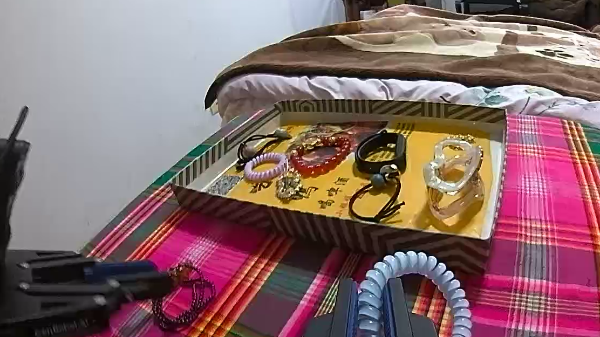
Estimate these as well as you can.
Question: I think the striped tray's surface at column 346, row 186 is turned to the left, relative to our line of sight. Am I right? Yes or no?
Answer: yes

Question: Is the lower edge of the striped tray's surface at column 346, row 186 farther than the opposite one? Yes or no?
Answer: no

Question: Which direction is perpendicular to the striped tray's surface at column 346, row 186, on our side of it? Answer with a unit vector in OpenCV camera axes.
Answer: [-0.23, -0.85, -0.48]

